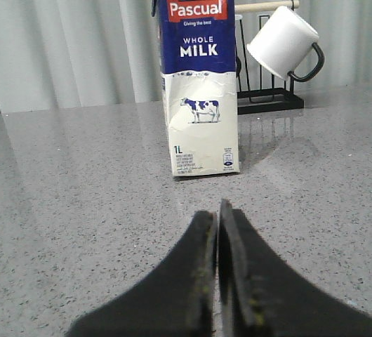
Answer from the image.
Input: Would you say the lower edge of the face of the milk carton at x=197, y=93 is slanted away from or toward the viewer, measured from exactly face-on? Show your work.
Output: Normal (right, down, forward): [-0.03, 0.37, -0.93]
Result: Away.
